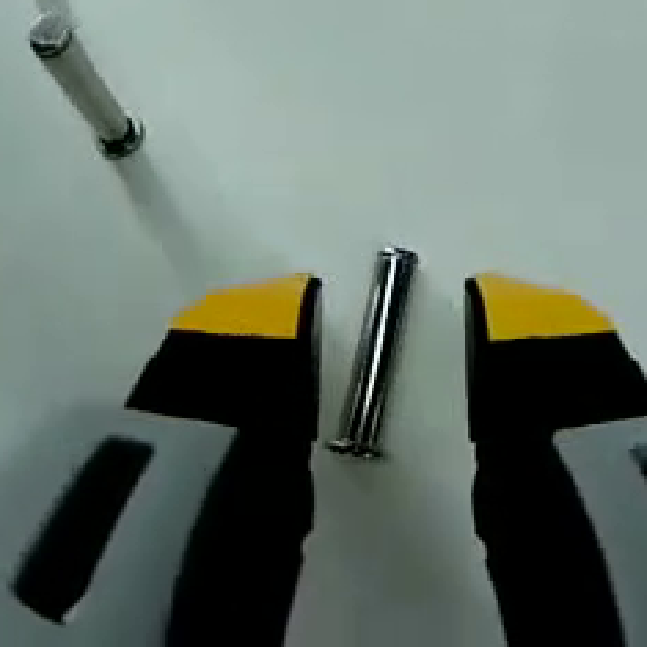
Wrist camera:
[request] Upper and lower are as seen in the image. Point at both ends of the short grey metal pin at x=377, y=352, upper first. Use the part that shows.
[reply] x=398, y=247 and x=354, y=455
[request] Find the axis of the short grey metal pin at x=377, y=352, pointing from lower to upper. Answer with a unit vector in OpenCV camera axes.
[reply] (0.23, -0.96, 0.13)
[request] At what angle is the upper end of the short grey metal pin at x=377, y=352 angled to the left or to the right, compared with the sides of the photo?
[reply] 12 degrees right.
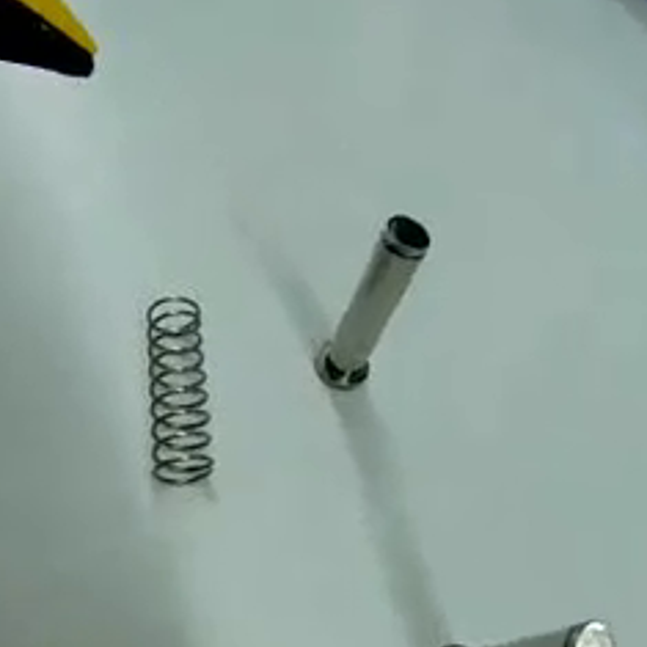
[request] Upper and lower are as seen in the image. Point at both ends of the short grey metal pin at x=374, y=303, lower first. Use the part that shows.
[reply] x=332, y=386 and x=413, y=219
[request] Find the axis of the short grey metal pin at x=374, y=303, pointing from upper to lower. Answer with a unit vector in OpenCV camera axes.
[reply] (-0.25, 0.60, 0.76)
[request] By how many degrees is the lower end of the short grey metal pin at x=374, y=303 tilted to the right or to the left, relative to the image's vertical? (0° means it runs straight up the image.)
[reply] 26 degrees left.
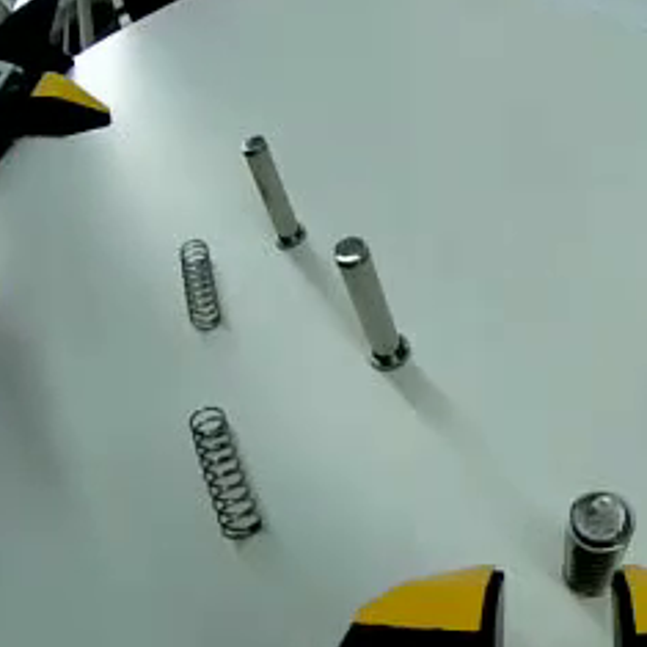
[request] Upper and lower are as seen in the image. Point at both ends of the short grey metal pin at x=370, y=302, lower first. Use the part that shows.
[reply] x=395, y=367 and x=345, y=238
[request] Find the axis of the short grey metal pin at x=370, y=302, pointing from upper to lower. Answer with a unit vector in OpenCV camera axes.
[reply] (0.31, 0.61, 0.72)
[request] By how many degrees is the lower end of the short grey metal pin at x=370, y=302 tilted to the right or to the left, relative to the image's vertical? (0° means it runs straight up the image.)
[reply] 21 degrees right.
